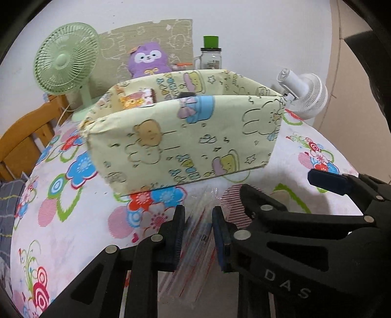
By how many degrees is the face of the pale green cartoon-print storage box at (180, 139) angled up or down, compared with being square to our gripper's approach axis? Down by 32°.
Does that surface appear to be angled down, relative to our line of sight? Yes.
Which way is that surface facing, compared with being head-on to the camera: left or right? Right.
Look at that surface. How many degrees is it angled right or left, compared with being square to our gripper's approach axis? Right by 18°.
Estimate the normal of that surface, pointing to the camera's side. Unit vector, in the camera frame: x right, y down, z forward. [0.26, 0.66, -0.71]
